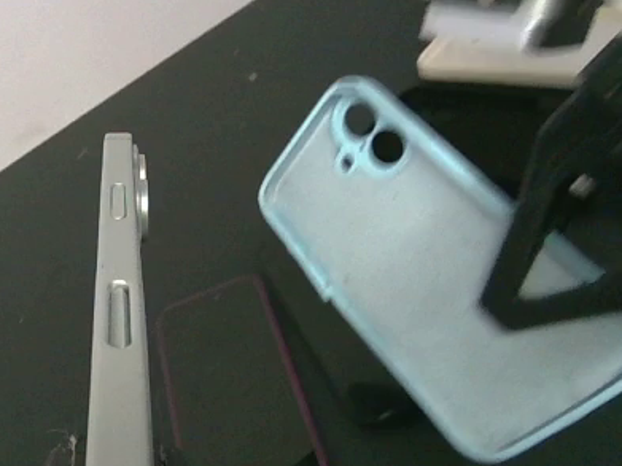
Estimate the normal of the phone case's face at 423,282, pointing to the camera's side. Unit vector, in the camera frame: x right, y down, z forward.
(-0.57, 0.07, -0.82)

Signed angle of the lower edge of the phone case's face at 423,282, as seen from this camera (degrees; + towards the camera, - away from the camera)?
-8

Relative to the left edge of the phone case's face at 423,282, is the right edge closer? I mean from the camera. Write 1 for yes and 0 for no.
1

